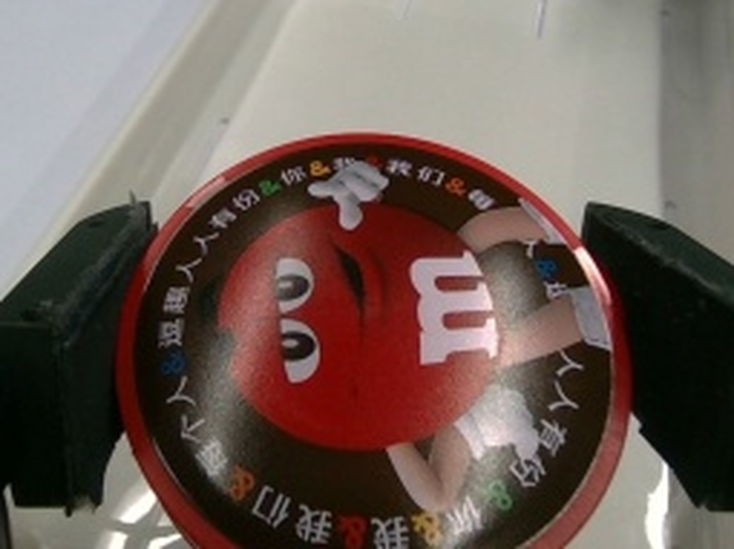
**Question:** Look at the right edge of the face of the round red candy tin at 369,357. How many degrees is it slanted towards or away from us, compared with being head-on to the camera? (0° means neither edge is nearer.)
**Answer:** 5° away

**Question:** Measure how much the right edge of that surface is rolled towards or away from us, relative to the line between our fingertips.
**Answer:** 0°

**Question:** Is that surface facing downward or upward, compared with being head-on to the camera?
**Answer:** up

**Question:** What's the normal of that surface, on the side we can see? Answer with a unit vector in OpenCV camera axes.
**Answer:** [0.07, -0.38, -0.92]

